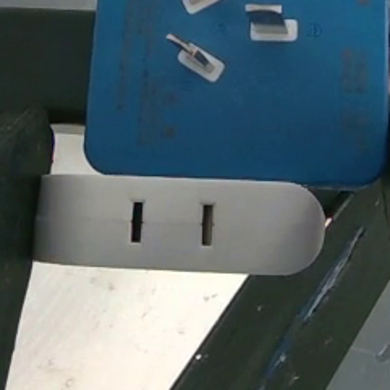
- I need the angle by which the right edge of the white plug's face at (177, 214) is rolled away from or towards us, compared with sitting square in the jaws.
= Towards by 4 deg.
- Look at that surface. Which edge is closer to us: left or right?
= Right.
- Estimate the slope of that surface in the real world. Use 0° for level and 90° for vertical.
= 60 deg.
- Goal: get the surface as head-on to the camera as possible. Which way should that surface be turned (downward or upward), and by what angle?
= Turn it down by 1 deg.
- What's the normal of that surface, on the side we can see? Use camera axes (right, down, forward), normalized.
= (-0.14, -0.04, -0.99)
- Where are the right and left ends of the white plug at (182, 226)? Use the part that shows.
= (324, 231) and (36, 219)
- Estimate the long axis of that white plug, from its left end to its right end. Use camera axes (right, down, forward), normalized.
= (0.99, 0.04, -0.15)
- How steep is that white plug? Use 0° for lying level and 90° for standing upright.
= 53 deg.
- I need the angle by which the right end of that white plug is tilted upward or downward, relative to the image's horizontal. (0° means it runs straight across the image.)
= Down by 2 deg.
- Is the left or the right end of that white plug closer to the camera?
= Right.
